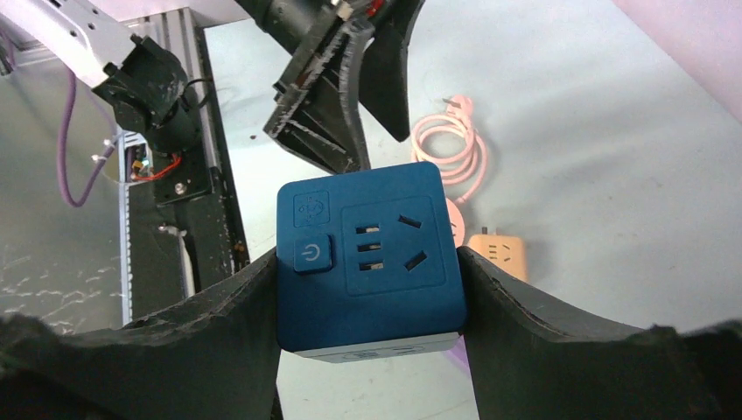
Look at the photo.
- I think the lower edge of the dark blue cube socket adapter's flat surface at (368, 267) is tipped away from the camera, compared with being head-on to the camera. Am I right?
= No.
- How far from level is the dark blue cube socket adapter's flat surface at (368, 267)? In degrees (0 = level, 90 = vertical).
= 8°.
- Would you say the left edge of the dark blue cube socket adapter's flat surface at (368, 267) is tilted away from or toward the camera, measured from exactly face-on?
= Away.
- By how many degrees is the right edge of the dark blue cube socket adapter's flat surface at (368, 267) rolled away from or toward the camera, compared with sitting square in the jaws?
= Toward by 7°.
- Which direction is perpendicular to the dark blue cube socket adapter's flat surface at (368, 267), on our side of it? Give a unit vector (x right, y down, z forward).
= [-0.14, -0.38, -0.92]
